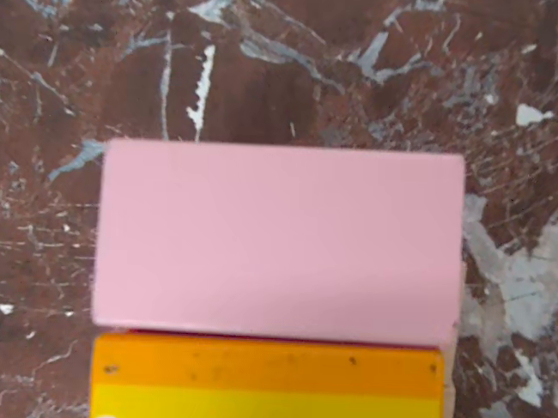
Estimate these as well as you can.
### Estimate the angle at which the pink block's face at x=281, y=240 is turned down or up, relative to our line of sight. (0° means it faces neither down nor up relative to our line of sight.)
up by 2°

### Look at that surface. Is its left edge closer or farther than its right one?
farther

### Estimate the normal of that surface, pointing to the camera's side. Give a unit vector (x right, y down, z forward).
x=-0.22, y=-0.08, z=-0.97

